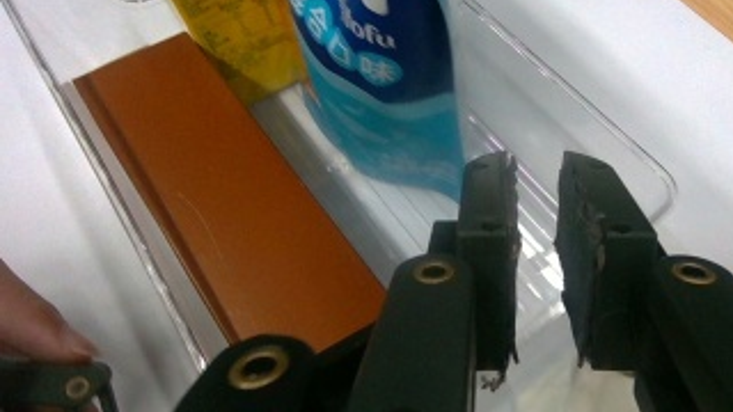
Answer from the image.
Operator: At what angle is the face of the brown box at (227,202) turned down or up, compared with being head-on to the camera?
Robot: Up by 29°.
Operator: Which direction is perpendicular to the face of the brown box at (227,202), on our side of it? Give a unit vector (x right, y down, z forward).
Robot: [-0.13, -0.45, -0.88]
